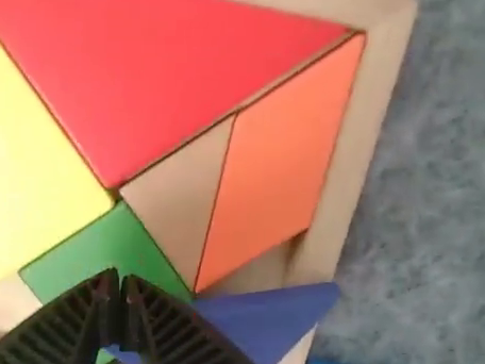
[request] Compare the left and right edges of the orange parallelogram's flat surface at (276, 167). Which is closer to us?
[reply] the left edge
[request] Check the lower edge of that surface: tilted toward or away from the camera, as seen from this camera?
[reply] away from the camera
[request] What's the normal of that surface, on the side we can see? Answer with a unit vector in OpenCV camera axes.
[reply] [0.17, 0.21, -0.96]
